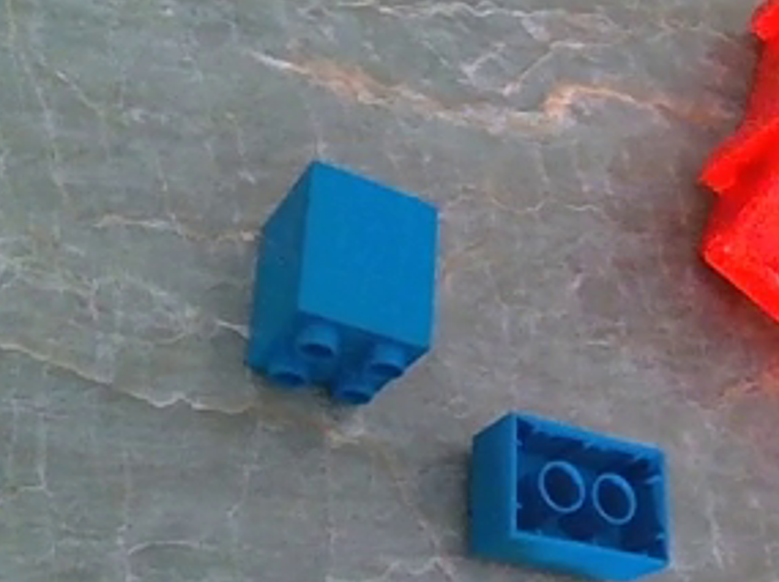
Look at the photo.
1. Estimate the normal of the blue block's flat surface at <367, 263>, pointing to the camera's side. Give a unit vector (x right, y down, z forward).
(0.45, -0.43, -0.78)
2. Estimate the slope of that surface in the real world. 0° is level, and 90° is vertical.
0 deg.
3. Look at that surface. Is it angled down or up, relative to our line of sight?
Up.
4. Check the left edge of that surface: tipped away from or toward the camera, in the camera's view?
Toward the camera.
